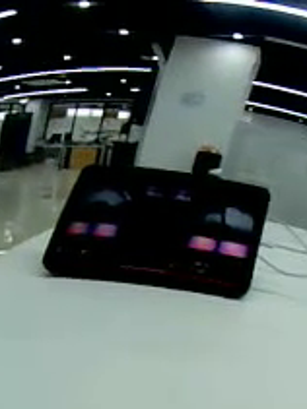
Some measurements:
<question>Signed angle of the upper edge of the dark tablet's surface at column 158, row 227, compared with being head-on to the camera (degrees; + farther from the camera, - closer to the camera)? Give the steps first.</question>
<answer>Normal (right, down, forward): (-0.06, -0.55, -0.83)
Result: 30</answer>
